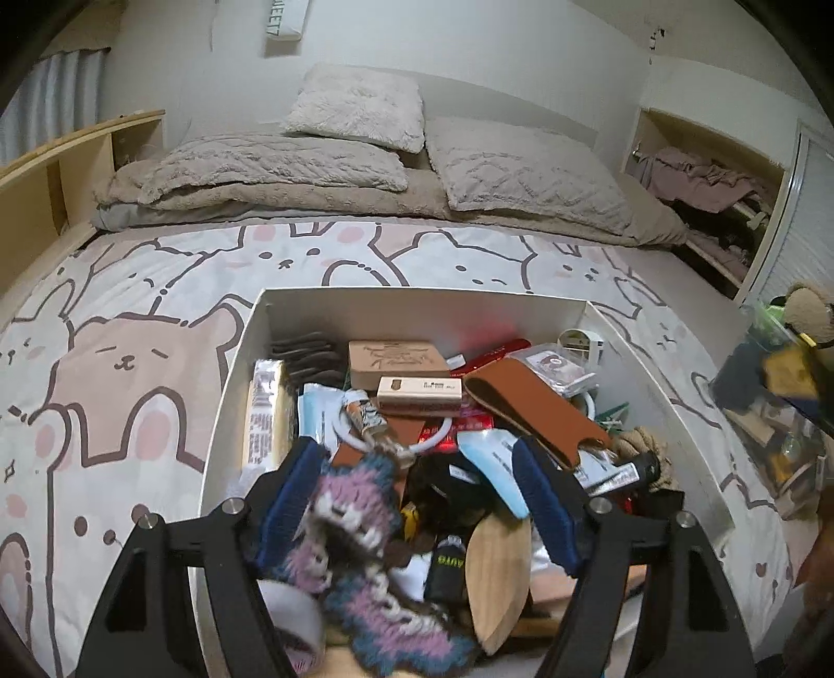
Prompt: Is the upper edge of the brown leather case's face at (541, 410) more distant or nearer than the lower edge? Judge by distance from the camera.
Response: more distant

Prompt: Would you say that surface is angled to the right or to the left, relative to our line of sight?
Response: to the right

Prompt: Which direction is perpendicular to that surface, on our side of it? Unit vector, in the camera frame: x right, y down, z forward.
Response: (0.15, -0.83, -0.54)

